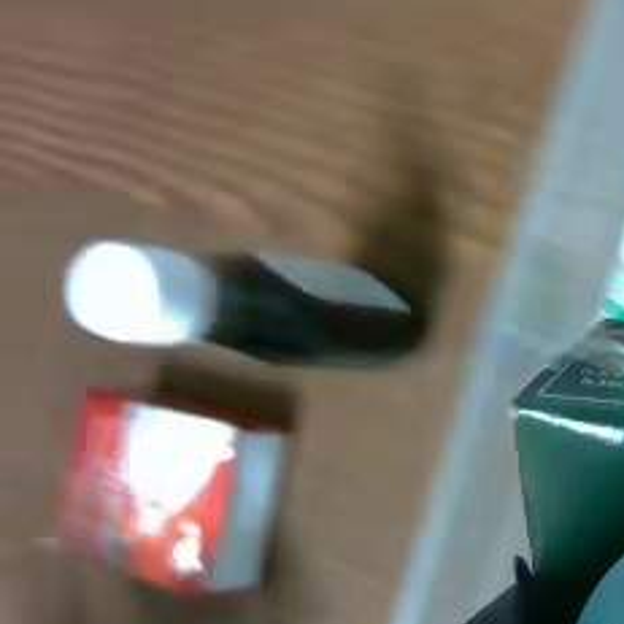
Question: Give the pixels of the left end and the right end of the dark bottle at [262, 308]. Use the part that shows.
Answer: [64, 284] and [424, 327]

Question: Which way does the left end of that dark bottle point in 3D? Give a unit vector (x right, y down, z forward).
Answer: [-0.82, -0.11, -0.57]

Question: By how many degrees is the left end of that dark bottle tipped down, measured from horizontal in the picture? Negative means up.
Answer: -7

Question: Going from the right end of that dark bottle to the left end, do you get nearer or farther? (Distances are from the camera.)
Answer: nearer

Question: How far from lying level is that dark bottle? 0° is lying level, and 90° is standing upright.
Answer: 80 degrees

